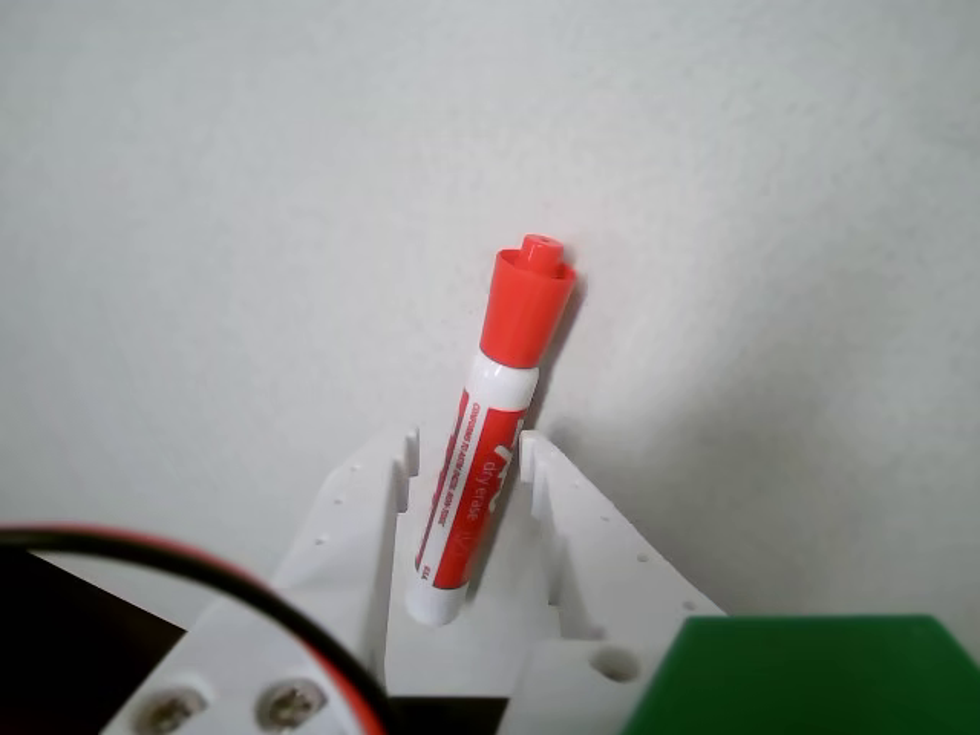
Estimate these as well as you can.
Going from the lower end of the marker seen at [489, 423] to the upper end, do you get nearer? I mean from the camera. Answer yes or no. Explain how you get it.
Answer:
Ends: upper [547, 237]; lower [427, 624]
Axis, lower to upper (right, down, forward): (0.25, -0.85, -0.46)
Result: yes
